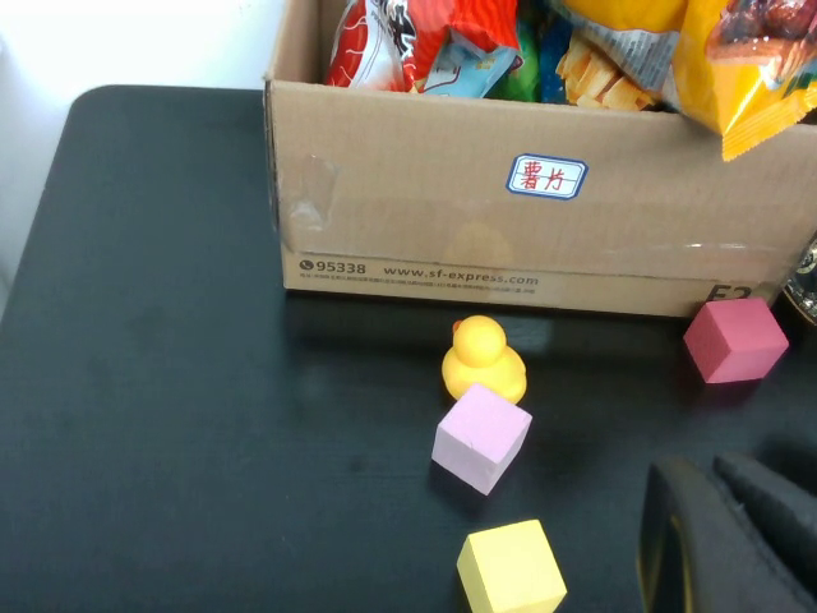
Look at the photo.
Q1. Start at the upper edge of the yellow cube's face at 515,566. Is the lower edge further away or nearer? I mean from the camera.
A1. nearer

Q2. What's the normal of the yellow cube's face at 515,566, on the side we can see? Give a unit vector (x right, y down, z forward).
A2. x=0.07, y=-0.62, z=-0.78

